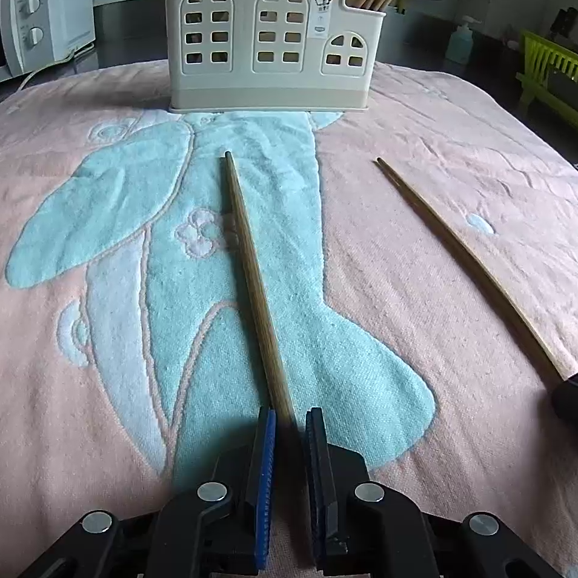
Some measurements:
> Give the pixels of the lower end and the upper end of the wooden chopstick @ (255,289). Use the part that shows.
(286,427) and (227,151)
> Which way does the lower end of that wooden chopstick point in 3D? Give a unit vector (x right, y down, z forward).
[0.21, 0.75, -0.63]
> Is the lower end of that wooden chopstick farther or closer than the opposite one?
Closer.
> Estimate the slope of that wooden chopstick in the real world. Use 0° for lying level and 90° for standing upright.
1 degree.
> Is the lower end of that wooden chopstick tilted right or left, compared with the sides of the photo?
Right.
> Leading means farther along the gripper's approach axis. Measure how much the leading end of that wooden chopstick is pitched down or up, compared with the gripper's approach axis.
40 degrees up.
